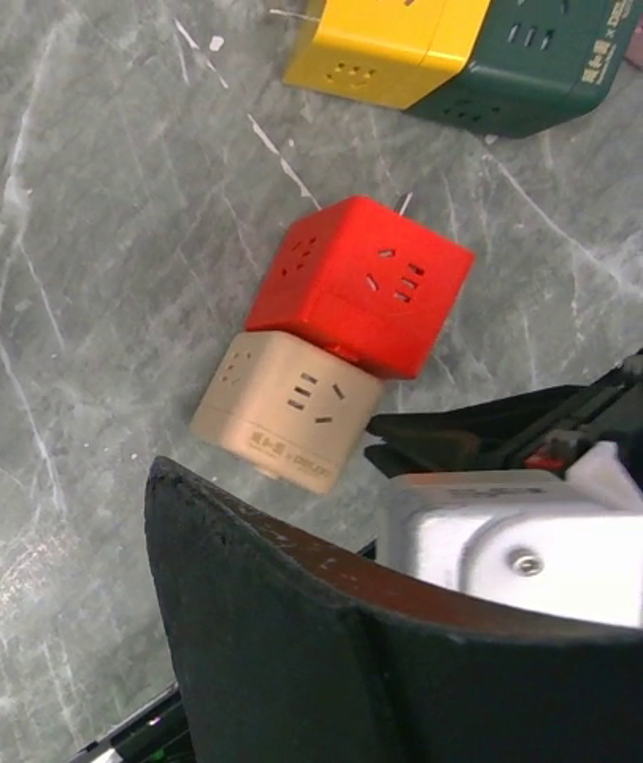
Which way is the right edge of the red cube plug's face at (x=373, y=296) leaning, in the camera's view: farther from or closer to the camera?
Farther from the camera.
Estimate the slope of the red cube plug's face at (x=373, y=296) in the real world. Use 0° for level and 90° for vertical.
4°.
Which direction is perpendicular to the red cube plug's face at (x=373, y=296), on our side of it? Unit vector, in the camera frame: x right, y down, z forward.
[0.46, 0.10, -0.88]
